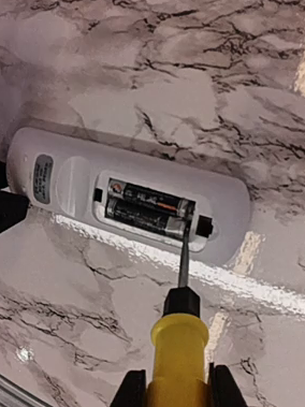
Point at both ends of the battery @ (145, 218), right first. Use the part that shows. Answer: (184, 230) and (106, 206)
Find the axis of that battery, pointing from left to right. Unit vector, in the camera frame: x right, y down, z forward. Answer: x=0.92, y=0.27, z=-0.29
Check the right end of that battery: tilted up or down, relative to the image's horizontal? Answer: Down.
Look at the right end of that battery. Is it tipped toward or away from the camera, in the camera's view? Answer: Toward the camera.
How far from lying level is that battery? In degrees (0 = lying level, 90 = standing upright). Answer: 0 degrees.
